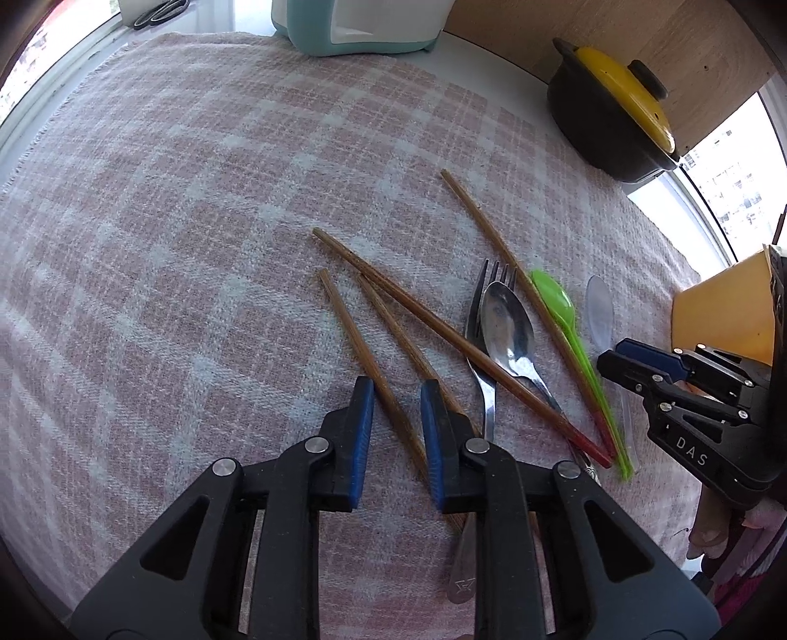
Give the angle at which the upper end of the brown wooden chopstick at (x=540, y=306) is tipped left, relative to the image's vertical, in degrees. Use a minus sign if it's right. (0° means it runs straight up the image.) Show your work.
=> Ends: upper (x=442, y=170); lower (x=614, y=455)
Result: 31
